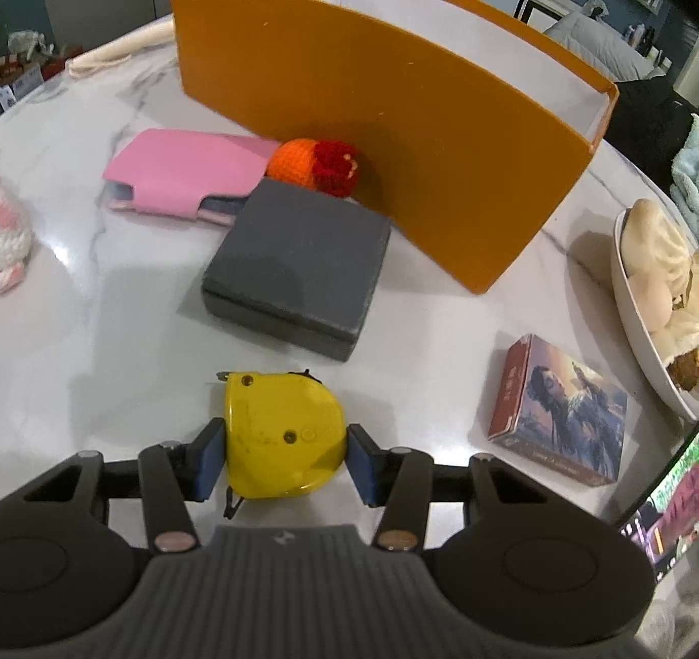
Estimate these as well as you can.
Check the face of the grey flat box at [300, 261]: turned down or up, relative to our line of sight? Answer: Up.
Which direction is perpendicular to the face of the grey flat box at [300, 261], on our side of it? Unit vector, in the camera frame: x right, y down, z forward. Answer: x=0.20, y=-0.40, z=-0.89
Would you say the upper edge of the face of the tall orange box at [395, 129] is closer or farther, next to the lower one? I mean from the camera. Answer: Closer.
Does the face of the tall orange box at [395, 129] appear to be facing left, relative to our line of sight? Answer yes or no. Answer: Yes.
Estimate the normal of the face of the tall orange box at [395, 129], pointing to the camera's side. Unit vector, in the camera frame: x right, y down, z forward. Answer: x=-0.64, y=0.62, z=-0.46
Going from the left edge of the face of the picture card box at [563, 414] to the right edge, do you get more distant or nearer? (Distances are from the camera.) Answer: More distant.
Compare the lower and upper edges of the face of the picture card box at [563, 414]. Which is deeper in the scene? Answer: The upper edge.
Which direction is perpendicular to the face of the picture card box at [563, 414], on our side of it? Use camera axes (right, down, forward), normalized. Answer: x=0.18, y=-0.42, z=-0.89
